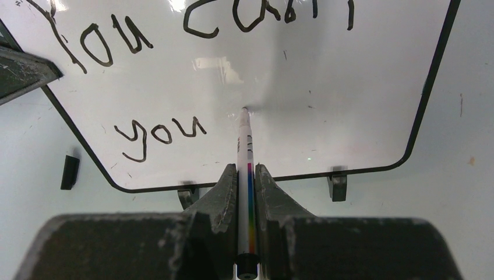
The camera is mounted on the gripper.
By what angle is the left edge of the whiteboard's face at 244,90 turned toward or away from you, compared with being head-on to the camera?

4° away from me

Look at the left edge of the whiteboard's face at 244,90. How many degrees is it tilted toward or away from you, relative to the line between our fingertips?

3° away from me

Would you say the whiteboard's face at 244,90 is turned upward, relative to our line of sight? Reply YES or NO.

NO

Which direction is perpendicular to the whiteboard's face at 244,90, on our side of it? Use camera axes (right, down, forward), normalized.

(-0.05, 0.61, -0.79)

